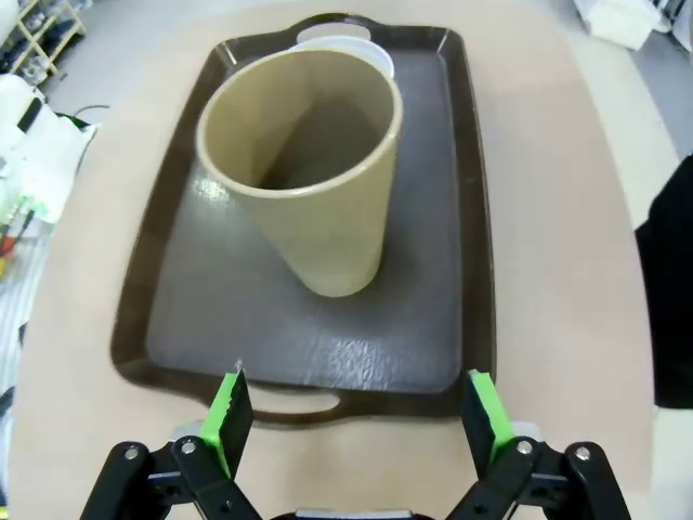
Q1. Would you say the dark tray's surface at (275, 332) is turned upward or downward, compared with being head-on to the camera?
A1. Up.

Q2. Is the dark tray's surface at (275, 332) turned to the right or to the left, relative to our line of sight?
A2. Left.

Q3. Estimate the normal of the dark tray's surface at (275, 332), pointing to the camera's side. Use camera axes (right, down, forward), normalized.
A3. x=-0.12, y=-0.39, z=-0.91

